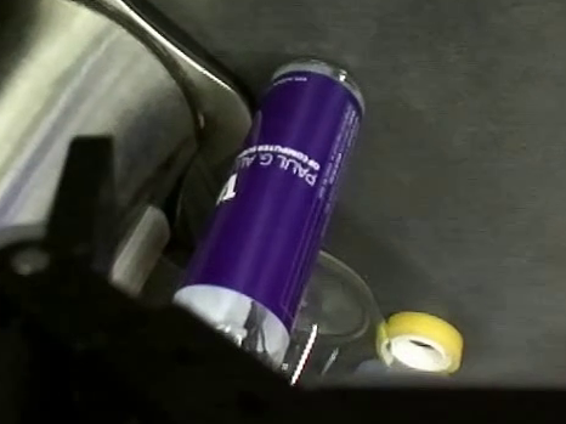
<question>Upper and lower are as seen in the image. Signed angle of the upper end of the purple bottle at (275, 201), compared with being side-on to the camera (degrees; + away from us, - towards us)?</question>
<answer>38</answer>
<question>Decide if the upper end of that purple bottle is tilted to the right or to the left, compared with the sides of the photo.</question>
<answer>Right</answer>
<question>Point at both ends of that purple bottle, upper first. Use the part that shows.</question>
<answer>(327, 63) and (220, 344)</answer>
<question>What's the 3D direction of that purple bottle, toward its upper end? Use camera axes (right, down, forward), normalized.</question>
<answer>(0.28, -0.75, 0.59)</answer>
